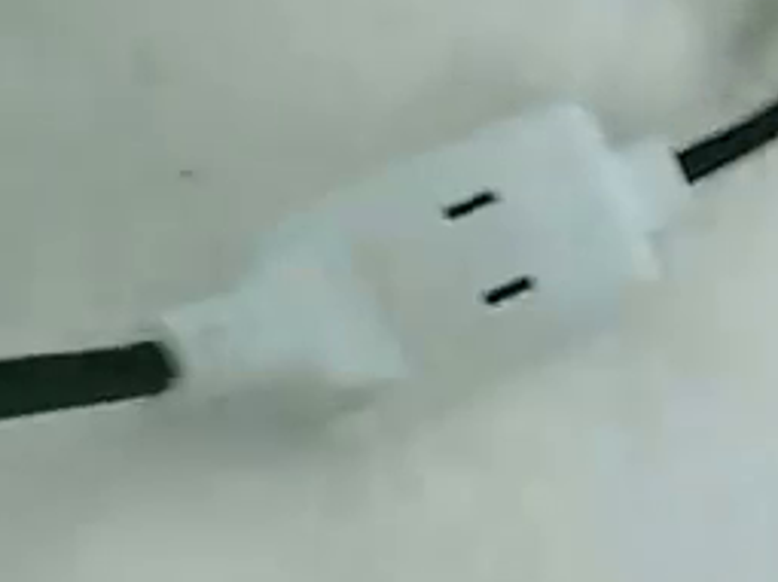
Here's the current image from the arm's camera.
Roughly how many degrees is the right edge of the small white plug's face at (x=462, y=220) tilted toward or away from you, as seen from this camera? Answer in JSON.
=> {"direction": "toward", "degrees": 1}
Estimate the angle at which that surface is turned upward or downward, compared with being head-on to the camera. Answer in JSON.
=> {"direction": "down", "degrees": 1}
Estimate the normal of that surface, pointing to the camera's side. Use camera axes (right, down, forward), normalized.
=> (-0.07, 0.07, -1.00)
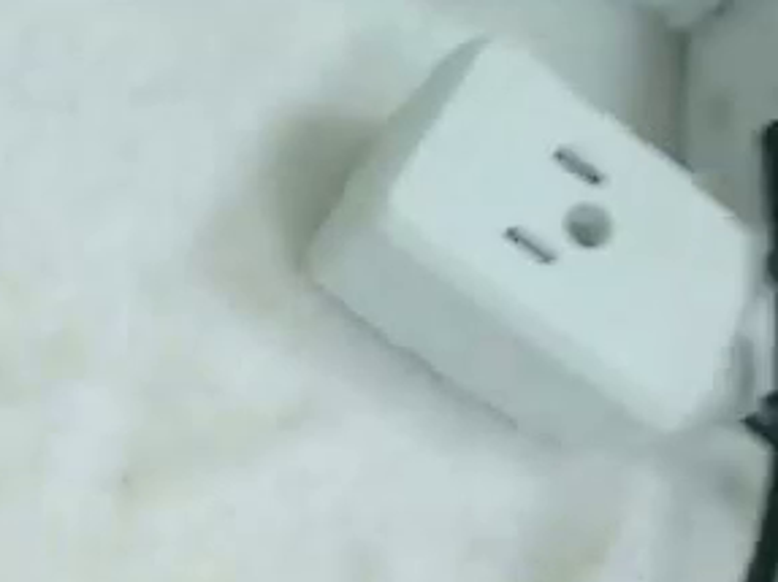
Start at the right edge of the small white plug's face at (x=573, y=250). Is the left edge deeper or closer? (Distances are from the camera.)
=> closer
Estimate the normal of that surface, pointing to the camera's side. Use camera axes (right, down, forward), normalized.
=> (0.47, -0.35, -0.81)
